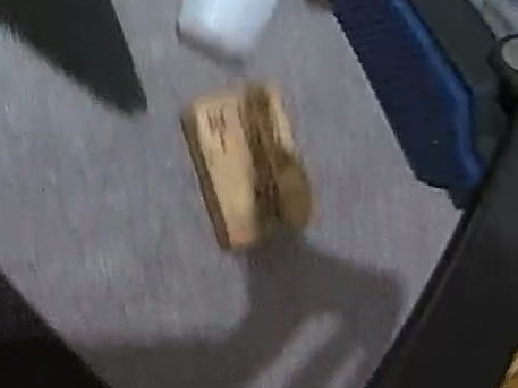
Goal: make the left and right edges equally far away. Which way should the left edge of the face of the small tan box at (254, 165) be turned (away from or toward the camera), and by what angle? Turn it 19 deg away from the camera
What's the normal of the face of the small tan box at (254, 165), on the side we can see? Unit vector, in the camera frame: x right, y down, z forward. (0.33, -0.07, -0.94)
